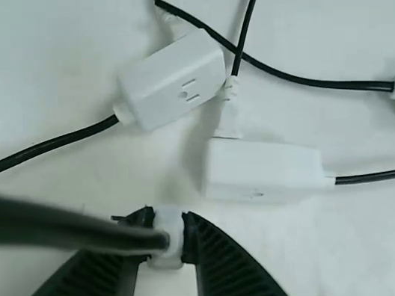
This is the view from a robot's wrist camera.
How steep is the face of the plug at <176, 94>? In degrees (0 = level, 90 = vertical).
73°.
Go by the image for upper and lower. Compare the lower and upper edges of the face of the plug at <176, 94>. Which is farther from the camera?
The lower edge.
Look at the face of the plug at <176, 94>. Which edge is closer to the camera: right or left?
The left edge.
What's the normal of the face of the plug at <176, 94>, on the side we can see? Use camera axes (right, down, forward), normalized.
[0.46, 0.71, -0.53]
